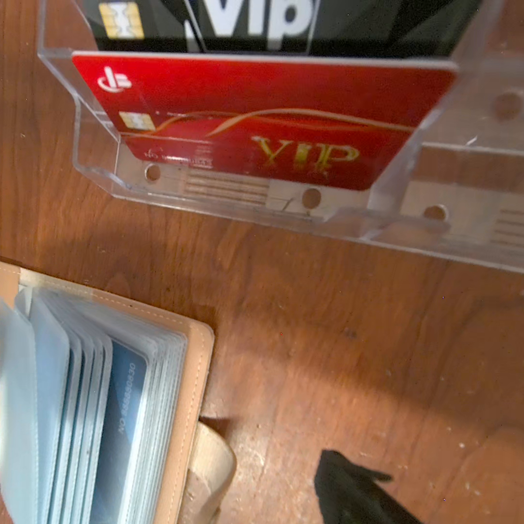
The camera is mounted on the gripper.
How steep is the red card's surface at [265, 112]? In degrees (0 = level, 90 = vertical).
76 degrees
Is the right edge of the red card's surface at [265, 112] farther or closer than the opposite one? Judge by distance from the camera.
closer
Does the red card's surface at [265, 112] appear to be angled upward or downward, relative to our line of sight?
down
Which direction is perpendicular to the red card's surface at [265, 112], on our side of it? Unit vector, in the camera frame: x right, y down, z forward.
(-0.21, 0.96, -0.19)
